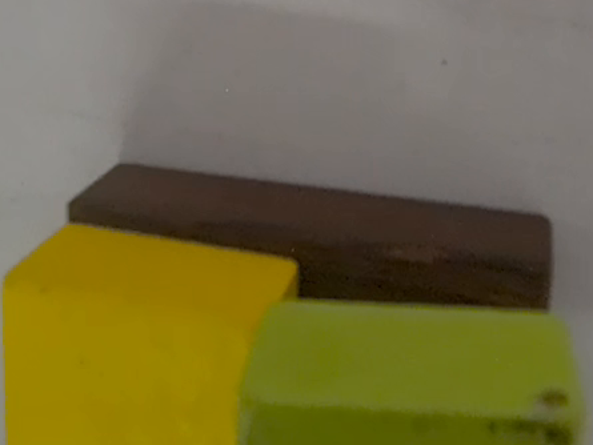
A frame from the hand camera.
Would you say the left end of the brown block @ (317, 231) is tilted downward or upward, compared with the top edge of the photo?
Up
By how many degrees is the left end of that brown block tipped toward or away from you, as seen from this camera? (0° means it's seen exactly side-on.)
Away by 16 deg
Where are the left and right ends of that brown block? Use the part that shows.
(74, 179) and (552, 281)
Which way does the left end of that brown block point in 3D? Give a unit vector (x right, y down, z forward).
[-0.94, -0.19, 0.28]
